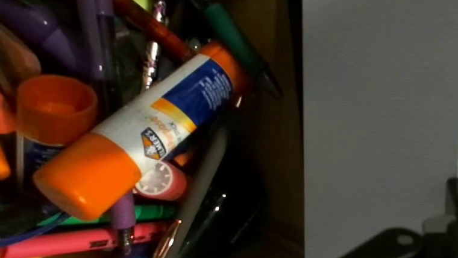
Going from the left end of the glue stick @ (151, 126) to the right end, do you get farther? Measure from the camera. yes
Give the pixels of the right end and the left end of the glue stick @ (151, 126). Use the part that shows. (233, 57) and (57, 206)
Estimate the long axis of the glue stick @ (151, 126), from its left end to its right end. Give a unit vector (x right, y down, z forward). x=0.61, y=-0.64, z=0.46
